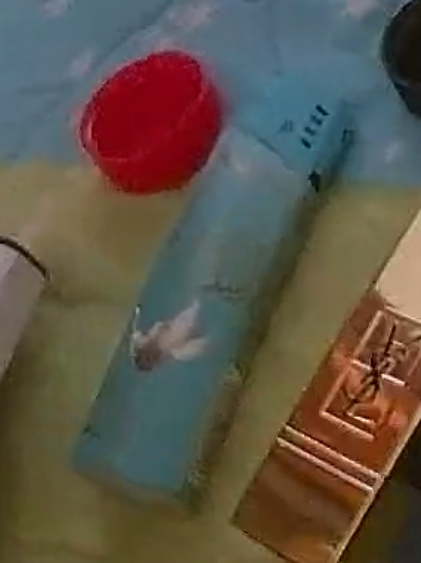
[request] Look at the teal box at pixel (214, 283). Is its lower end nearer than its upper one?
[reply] yep
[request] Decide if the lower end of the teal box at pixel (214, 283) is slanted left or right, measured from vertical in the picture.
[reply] left
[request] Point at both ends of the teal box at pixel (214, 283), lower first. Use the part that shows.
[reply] (122, 494) and (321, 78)
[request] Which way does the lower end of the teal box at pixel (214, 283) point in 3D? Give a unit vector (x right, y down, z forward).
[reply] x=-0.43, y=0.84, z=-0.33
